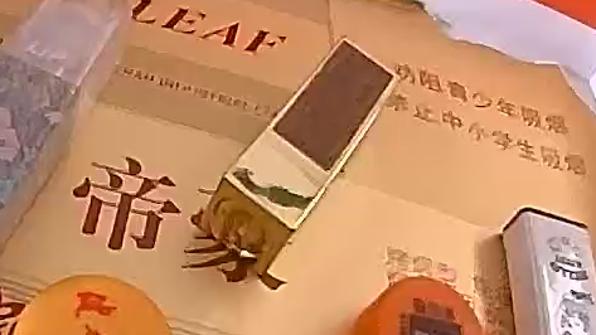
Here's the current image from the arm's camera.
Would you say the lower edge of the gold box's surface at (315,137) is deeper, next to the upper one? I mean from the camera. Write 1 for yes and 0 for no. 0
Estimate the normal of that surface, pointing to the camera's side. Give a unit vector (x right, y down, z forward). (0.37, -0.56, -0.74)
